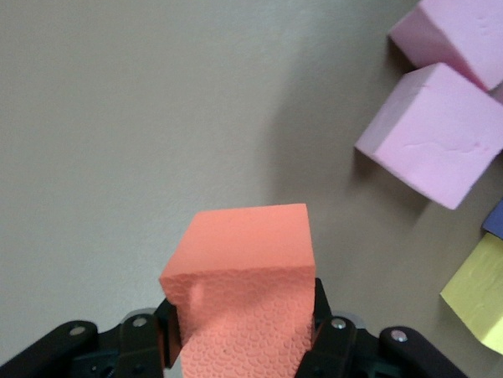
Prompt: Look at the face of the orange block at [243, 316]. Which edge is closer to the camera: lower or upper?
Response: Upper.

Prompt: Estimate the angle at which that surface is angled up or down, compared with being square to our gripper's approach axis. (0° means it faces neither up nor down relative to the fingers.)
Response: Down by 11 degrees.

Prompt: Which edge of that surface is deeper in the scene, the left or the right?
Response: Left.

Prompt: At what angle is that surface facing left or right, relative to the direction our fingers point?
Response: Left by 3 degrees.

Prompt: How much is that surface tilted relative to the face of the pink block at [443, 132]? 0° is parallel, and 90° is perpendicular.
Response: 7 degrees.

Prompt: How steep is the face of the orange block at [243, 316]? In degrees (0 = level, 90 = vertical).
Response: 5 degrees.

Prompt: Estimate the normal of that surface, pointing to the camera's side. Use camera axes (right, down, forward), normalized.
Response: (-0.11, 0.30, -0.95)

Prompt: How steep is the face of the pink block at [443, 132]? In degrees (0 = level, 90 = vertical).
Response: 1 degree.

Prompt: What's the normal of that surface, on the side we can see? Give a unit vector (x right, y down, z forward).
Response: (-0.10, 0.19, -0.98)

